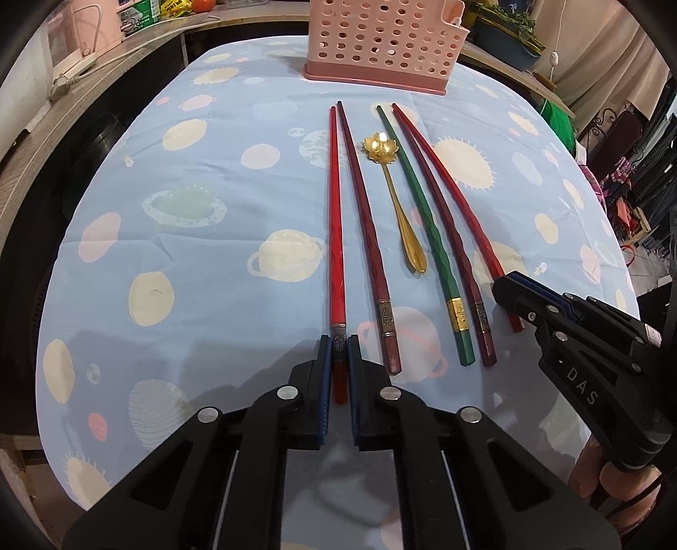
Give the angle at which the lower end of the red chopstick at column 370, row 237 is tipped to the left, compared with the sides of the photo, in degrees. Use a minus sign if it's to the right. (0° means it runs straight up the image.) -11
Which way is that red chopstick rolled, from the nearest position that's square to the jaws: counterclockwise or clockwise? CCW.
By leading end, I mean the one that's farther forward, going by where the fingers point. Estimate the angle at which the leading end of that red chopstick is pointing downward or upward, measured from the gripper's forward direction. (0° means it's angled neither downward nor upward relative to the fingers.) Up by 52 deg.
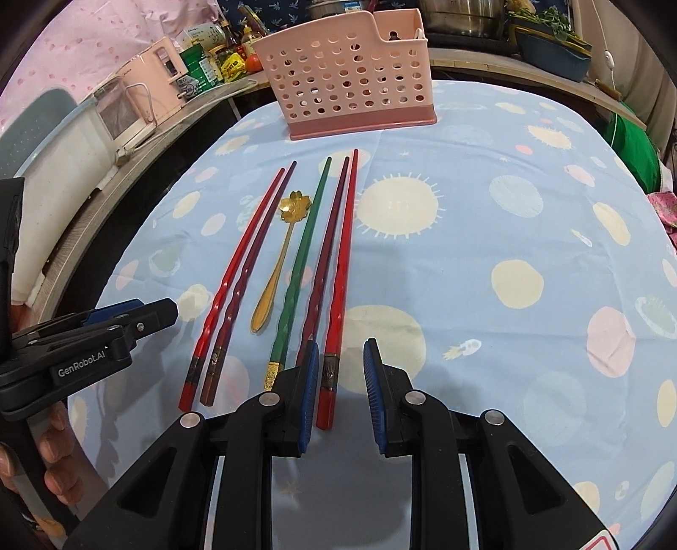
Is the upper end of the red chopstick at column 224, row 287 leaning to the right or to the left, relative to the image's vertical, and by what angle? Right by 22 deg.
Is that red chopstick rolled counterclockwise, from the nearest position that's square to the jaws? Nope.
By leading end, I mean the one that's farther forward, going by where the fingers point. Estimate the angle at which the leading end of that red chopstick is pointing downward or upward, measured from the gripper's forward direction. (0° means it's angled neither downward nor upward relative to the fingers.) Up by 45 deg.
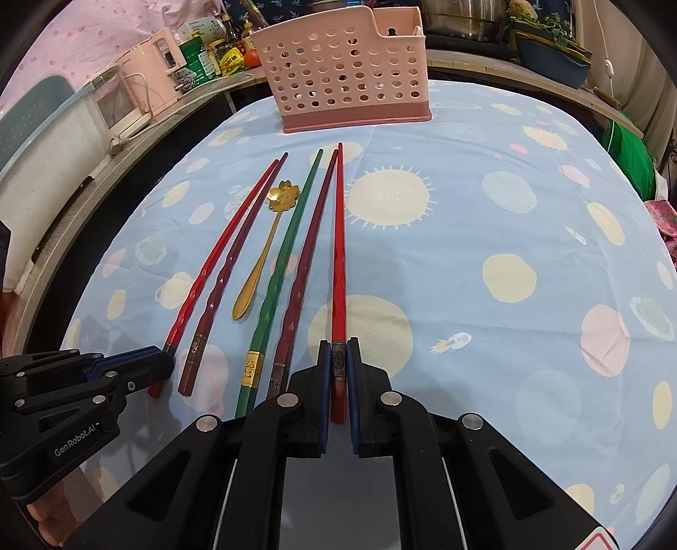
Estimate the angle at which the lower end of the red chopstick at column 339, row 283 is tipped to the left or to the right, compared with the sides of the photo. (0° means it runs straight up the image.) 0 deg.
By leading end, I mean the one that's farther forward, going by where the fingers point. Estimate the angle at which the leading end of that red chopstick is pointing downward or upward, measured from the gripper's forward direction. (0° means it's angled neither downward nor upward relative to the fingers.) Up by 42 deg.
